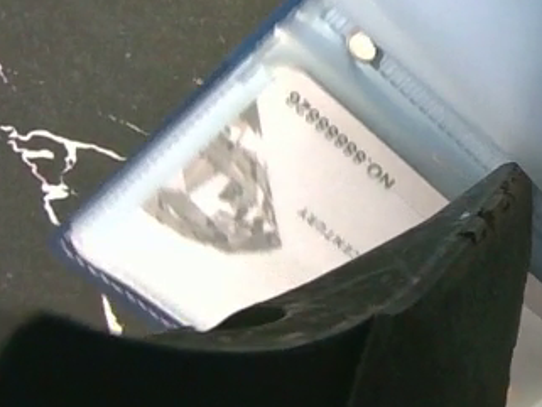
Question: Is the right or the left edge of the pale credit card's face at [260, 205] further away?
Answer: The left edge.

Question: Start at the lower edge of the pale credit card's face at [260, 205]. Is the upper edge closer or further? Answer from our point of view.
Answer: Closer.

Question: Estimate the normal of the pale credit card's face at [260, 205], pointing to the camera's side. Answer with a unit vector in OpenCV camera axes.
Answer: x=-0.45, y=0.42, z=-0.79

